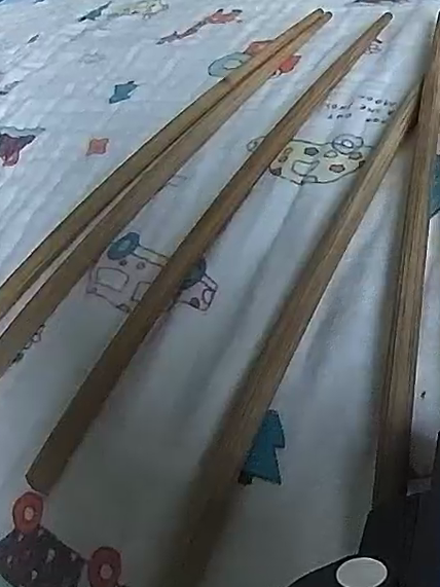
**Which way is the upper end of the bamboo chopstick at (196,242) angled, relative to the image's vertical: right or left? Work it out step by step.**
Ends: upper (388,15); lower (37,490)
Result: Right.

